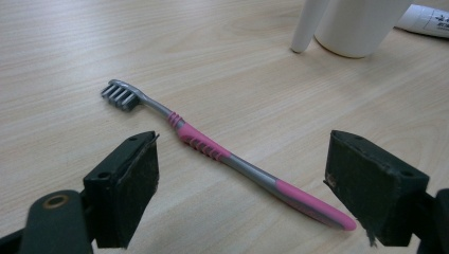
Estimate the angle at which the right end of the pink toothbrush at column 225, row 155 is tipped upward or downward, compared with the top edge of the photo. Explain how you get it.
Ends: right column 351, row 235; left column 109, row 80
Result: 33 deg down

